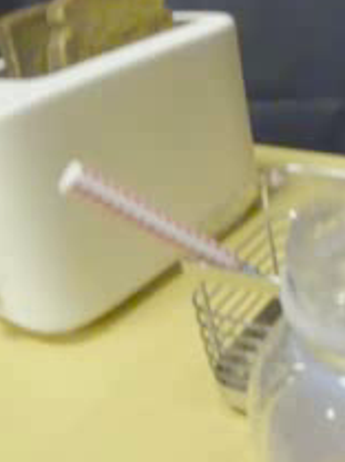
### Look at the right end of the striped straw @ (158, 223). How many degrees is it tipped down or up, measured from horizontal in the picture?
Down by 29°

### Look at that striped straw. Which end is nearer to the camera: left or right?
Left

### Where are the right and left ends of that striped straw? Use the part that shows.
(255, 276) and (64, 170)

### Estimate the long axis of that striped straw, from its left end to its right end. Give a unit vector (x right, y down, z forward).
[0.82, 0.51, 0.25]

